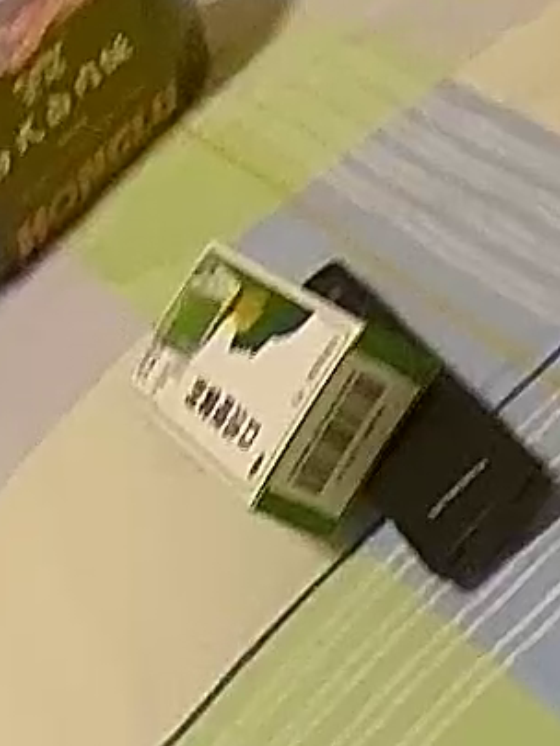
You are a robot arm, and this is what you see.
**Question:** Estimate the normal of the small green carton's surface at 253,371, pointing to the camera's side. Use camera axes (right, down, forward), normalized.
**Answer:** [-0.74, -0.42, -0.52]

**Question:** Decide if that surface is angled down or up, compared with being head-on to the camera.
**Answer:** Up

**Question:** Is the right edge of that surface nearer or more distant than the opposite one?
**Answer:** Nearer

